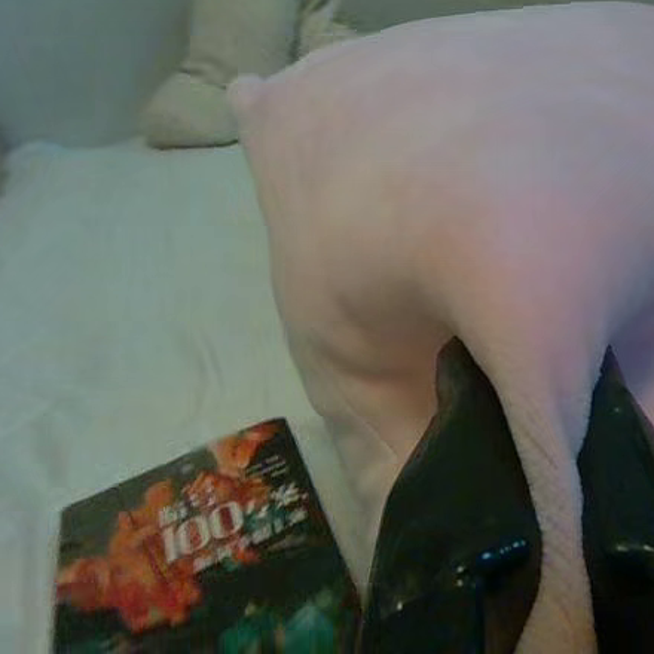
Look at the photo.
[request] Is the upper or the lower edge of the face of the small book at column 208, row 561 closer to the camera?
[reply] the lower edge
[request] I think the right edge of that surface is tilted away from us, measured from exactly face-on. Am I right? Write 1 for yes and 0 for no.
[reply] 0
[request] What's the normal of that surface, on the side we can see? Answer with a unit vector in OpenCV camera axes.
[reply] x=-0.23, y=-0.79, z=-0.56
